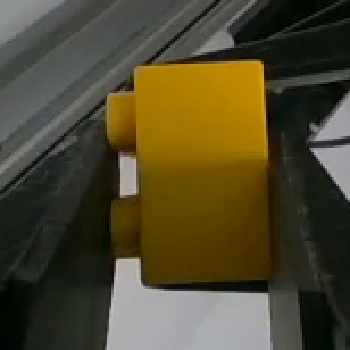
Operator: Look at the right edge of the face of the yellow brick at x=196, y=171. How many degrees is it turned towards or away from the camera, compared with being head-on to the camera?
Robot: Away by 2 degrees
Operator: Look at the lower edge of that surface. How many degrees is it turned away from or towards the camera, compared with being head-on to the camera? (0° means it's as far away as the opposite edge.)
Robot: Away by 5 degrees
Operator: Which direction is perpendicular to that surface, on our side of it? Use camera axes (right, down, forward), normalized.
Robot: [0.01, 0.09, -1.00]
